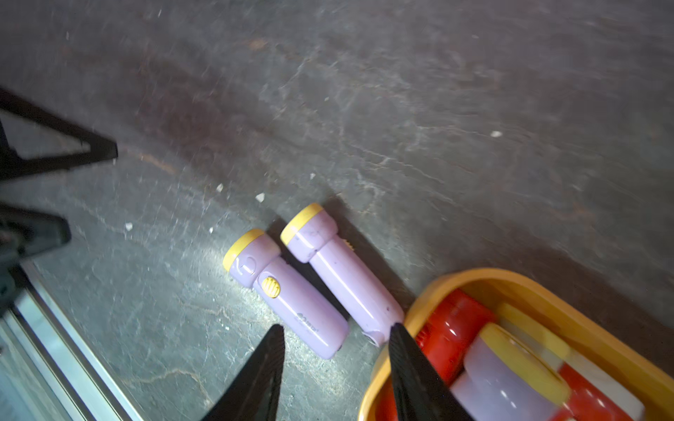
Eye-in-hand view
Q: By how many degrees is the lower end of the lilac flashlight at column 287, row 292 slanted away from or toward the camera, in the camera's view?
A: Toward by 3 deg.
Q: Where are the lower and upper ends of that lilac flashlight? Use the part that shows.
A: column 340, row 346 and column 236, row 241
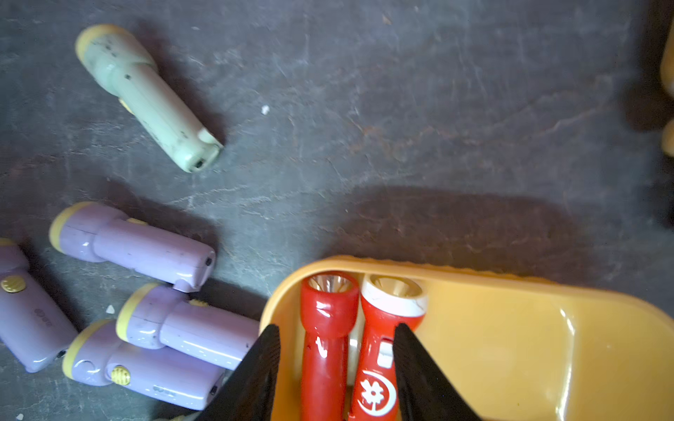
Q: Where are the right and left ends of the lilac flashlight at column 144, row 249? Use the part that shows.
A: column 210, row 274 and column 56, row 216
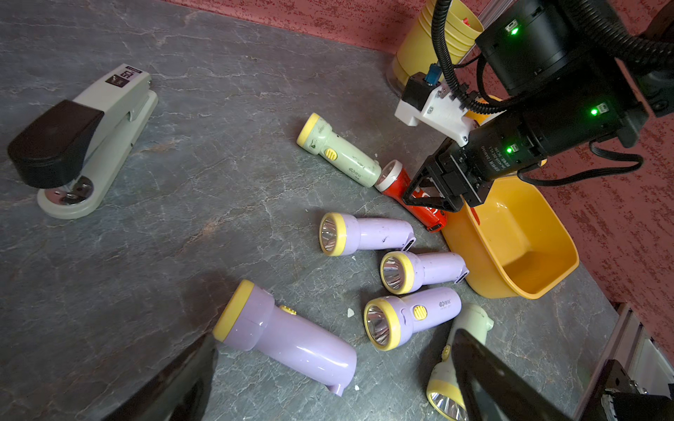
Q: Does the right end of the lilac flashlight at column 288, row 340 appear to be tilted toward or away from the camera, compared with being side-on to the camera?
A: Away.
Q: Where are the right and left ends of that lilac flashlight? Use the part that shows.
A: column 354, row 373 and column 225, row 307
